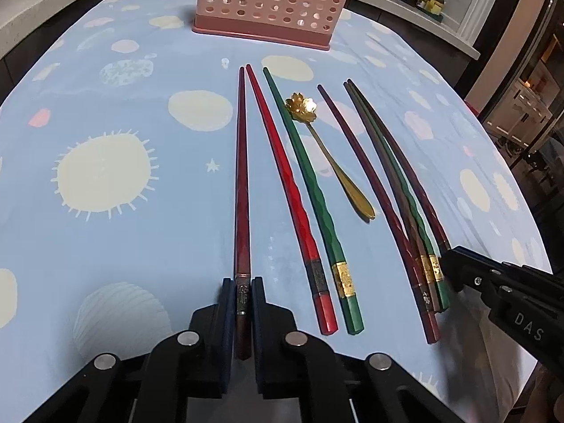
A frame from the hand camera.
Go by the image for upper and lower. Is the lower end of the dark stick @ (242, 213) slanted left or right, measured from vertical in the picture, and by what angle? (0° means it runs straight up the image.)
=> 0 degrees
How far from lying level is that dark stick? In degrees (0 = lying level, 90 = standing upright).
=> 2 degrees
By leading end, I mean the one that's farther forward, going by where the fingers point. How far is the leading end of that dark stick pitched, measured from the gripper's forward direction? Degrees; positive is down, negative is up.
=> -42
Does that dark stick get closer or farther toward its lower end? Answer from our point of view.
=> Closer
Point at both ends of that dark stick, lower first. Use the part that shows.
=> (243, 360) and (241, 67)
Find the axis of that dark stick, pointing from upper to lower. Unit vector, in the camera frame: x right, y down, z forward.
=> [0.08, 0.84, -0.54]
